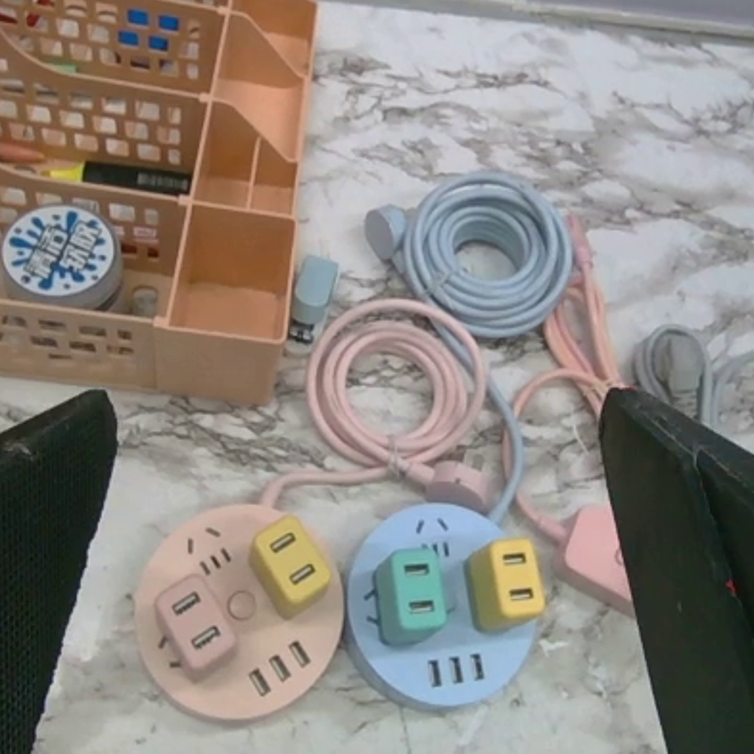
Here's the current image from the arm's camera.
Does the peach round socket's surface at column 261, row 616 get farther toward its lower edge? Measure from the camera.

no

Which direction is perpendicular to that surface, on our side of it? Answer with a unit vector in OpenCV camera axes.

x=0.21, y=-0.41, z=-0.89

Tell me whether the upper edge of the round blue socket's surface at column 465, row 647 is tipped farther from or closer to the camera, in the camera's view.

farther

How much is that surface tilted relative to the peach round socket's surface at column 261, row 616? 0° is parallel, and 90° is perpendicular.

0°

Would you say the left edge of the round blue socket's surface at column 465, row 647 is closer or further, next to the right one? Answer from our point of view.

closer

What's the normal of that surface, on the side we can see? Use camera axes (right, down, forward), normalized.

x=0.20, y=-0.41, z=-0.89

